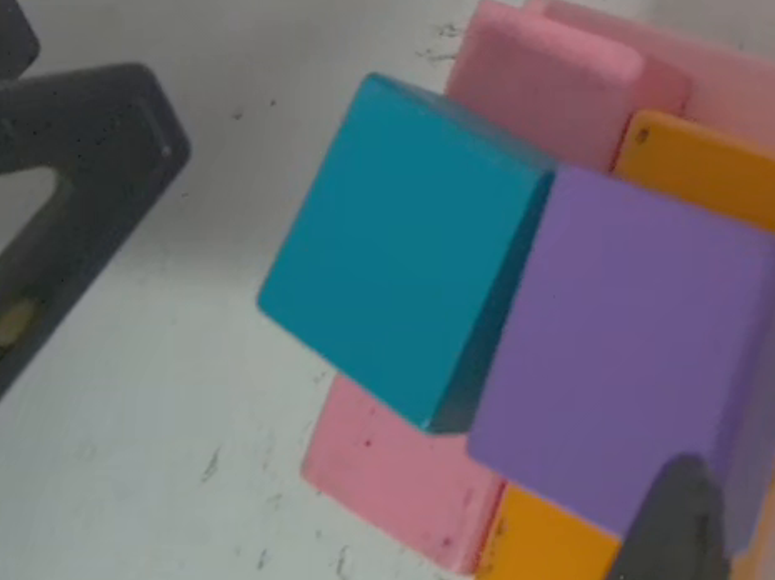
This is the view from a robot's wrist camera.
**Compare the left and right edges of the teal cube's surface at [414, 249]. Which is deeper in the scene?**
left

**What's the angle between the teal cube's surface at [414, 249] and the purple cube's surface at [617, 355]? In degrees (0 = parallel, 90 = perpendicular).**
3°

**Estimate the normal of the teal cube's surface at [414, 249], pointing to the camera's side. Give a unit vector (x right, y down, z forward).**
[-0.60, -0.09, -0.80]

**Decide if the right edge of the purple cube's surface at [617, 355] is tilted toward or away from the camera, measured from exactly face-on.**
toward

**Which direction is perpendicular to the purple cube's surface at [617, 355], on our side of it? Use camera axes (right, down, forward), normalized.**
[-0.59, -0.05, -0.81]

